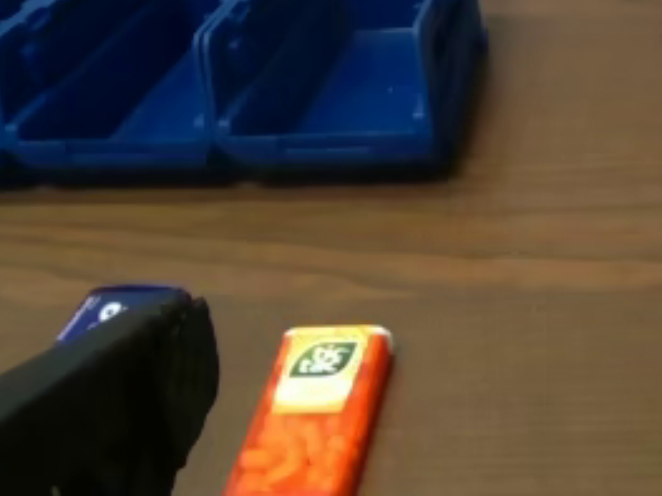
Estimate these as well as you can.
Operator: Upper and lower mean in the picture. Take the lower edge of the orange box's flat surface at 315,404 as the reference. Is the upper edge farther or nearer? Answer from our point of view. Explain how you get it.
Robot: Normal (right, down, forward): (-0.28, -0.70, -0.66)
Result: farther
